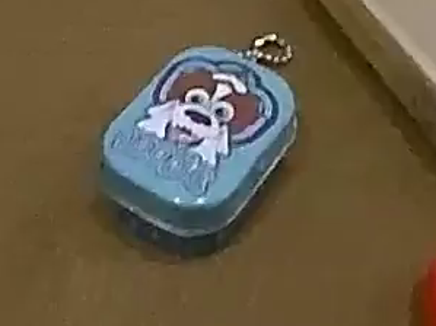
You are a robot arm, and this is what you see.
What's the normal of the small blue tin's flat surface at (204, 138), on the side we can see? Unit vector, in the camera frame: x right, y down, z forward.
x=0.13, y=-0.56, z=-0.82

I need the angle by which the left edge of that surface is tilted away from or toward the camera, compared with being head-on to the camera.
Toward the camera by 9 degrees.

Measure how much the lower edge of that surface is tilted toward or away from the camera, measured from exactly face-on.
Toward the camera by 36 degrees.

